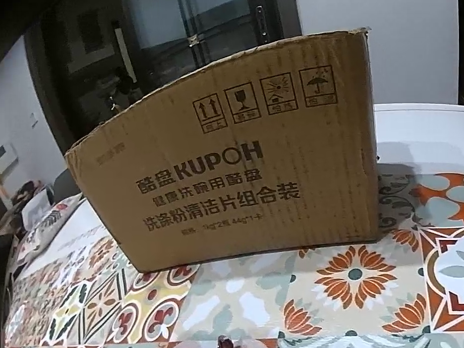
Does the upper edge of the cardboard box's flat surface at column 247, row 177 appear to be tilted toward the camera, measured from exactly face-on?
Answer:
Yes
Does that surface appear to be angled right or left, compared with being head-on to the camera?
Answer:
Left
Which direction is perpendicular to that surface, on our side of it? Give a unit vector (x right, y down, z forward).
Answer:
(-0.32, 0.50, -0.81)
